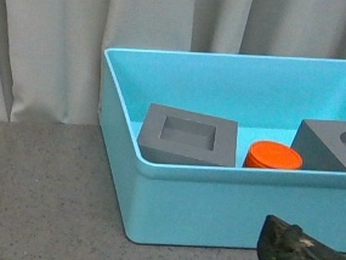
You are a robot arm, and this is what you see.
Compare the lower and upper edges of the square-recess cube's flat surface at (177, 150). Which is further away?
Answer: Upper
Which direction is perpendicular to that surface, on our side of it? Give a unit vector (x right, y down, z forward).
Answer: [0.25, -0.84, -0.48]
